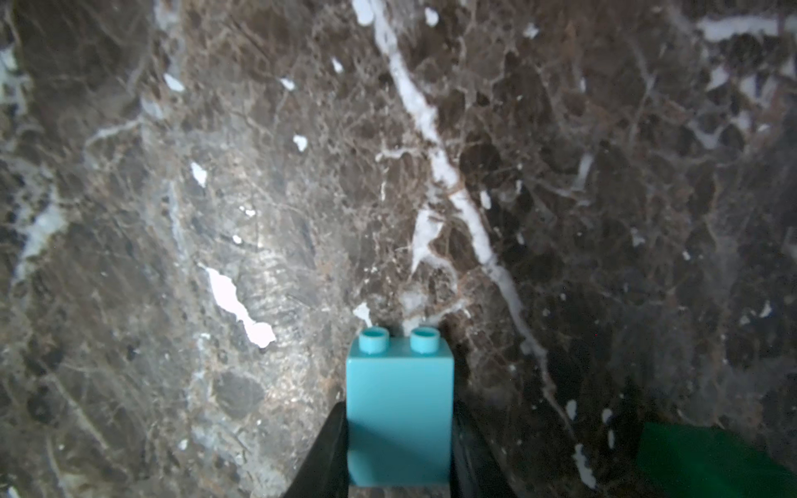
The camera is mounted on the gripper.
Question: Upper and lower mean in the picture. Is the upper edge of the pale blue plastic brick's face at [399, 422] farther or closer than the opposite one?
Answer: closer

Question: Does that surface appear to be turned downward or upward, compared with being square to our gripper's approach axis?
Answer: up

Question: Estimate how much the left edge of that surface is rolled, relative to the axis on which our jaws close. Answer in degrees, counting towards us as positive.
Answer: -1

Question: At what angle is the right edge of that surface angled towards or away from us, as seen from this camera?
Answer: 0 degrees

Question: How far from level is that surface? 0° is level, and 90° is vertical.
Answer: 2 degrees

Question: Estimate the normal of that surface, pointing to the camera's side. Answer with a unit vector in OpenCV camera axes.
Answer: x=0.00, y=0.08, z=-1.00

